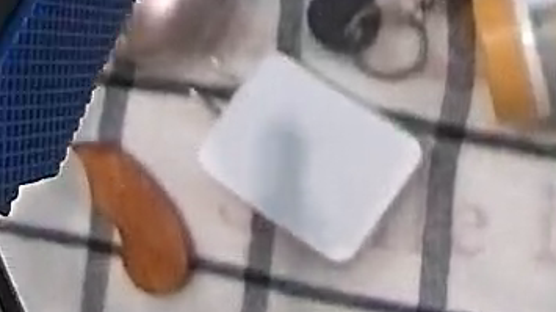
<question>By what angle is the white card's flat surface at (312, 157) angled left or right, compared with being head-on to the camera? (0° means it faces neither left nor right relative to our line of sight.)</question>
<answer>left by 14 degrees</answer>
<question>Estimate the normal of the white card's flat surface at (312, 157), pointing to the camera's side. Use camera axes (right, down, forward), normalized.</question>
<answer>x=-0.28, y=0.02, z=-0.96</answer>
